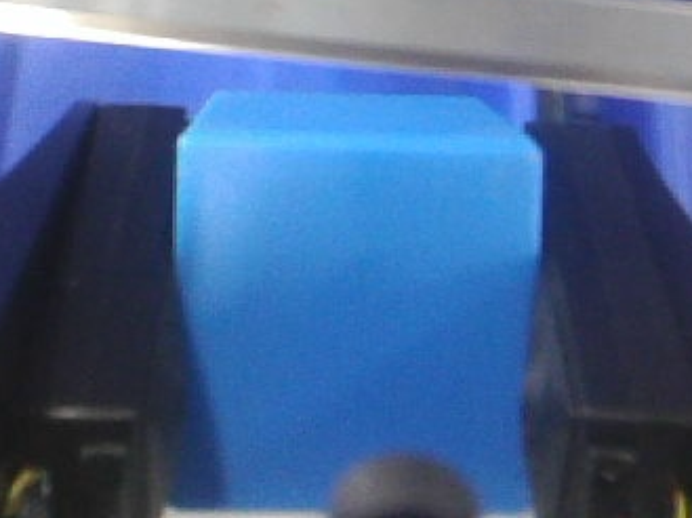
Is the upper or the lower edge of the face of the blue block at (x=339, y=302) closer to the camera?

The upper edge.

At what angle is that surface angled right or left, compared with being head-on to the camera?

5° right.

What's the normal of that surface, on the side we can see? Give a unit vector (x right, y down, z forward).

x=0.08, y=0.35, z=-0.93

